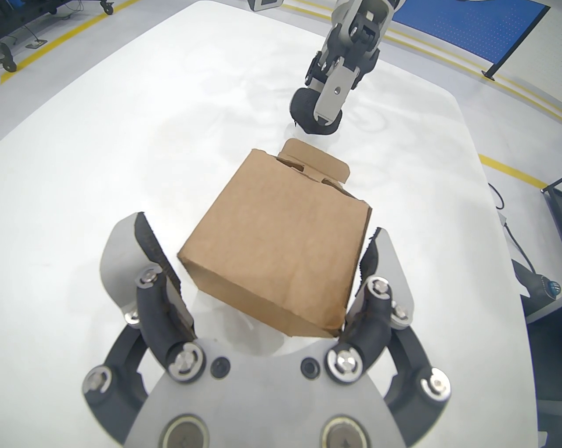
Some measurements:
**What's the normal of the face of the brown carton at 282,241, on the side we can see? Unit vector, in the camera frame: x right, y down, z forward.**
(0.23, -0.49, -0.84)

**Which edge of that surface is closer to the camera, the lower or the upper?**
lower

